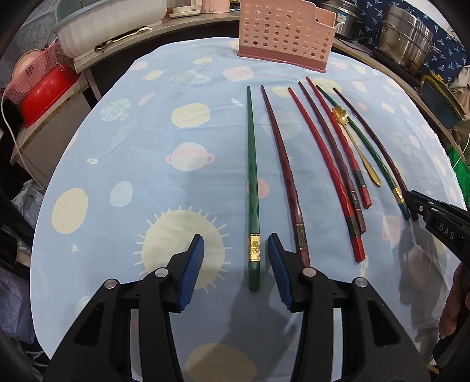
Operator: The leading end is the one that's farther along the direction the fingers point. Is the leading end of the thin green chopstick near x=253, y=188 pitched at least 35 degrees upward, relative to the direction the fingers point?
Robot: yep
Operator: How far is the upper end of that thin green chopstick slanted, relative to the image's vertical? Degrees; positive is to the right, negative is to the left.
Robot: -2
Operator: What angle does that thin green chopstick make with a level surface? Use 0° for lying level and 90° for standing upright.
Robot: 2 degrees
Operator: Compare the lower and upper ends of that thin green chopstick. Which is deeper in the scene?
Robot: the upper end
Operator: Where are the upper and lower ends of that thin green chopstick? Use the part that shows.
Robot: x=248, y=86 and x=254, y=291
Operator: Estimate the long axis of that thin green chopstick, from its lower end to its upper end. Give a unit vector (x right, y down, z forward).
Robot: [0.03, -0.87, 0.49]
